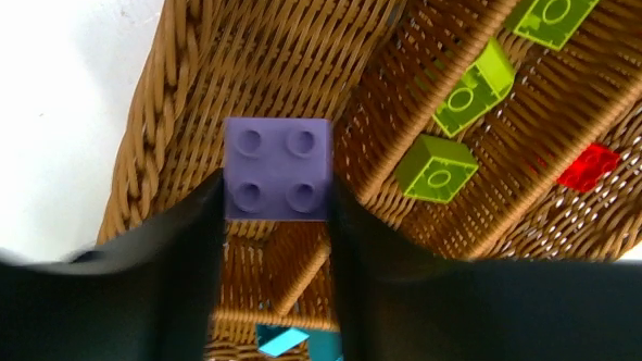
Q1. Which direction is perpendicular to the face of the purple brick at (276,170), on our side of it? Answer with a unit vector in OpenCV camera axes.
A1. (0.06, 0.04, -1.00)

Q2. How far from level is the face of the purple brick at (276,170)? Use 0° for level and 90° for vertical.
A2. 38 deg

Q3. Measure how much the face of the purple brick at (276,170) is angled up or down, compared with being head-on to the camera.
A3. down by 1 deg

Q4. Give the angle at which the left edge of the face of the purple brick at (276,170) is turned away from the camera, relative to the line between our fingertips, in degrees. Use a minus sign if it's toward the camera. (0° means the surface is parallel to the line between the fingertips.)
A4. 0

